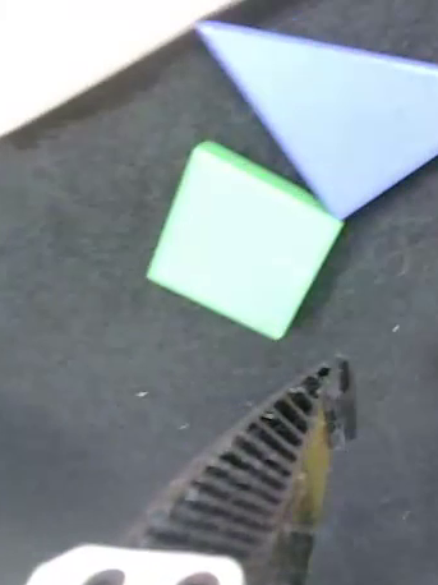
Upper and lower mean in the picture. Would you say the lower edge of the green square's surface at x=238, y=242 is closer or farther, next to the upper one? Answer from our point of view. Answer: Farther.
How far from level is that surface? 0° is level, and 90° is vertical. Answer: 1°.
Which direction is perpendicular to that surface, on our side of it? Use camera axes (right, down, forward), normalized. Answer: (-0.28, 0.45, -0.85)
